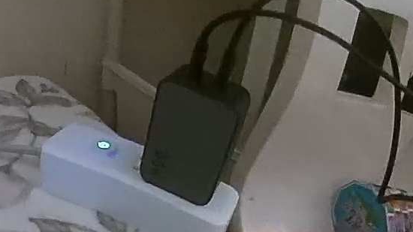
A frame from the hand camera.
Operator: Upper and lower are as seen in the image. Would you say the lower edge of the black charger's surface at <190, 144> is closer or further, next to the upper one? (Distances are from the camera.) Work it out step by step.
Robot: Normal (right, down, forward): [-0.23, 0.35, -0.91]
Result: further
